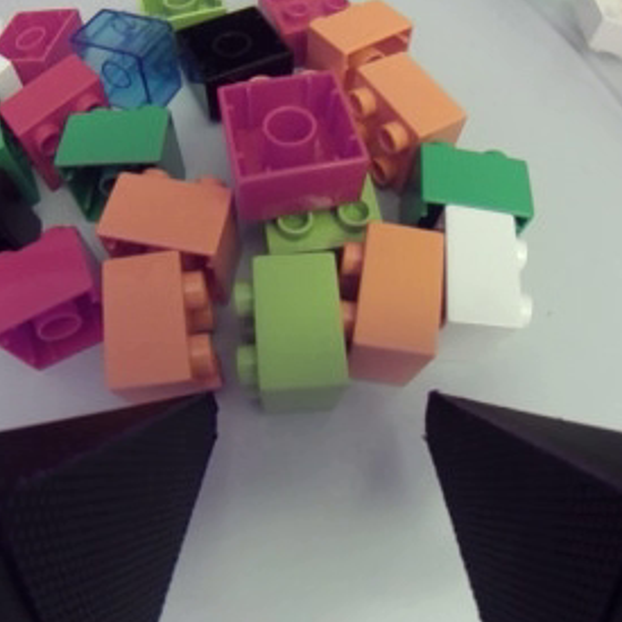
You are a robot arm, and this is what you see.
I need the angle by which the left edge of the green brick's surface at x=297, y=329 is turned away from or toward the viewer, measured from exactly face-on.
2 deg away from the viewer
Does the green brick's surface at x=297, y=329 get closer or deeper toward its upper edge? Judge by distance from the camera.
Deeper
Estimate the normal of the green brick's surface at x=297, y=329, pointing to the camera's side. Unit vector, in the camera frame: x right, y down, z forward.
[0.00, -0.33, -0.94]
